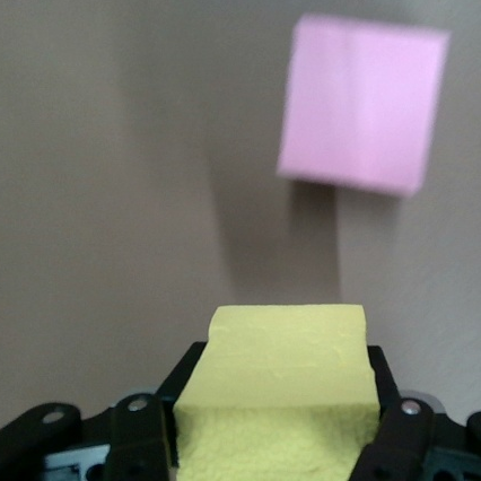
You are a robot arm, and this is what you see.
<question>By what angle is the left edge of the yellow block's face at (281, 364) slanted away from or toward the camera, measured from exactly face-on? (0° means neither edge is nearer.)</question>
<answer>3° away from the camera</answer>
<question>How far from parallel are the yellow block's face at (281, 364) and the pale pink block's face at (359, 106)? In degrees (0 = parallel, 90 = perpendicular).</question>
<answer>85°</answer>
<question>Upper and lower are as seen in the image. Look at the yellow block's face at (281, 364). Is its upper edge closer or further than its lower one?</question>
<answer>Further</answer>
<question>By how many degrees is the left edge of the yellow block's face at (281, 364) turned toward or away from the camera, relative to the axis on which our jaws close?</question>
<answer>1° toward the camera</answer>
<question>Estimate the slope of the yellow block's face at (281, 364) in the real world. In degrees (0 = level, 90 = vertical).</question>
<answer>86°</answer>
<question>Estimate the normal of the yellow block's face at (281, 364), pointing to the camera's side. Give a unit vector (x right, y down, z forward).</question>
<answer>x=-0.04, y=-0.96, z=-0.26</answer>
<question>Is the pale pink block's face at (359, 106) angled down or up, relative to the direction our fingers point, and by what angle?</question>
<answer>2° down</answer>
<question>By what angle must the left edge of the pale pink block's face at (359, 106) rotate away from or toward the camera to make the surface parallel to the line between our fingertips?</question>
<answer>Turn it 8° toward the camera</answer>
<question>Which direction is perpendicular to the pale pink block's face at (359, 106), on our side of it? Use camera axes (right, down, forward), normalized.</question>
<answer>x=-0.30, y=0.18, z=-0.94</answer>
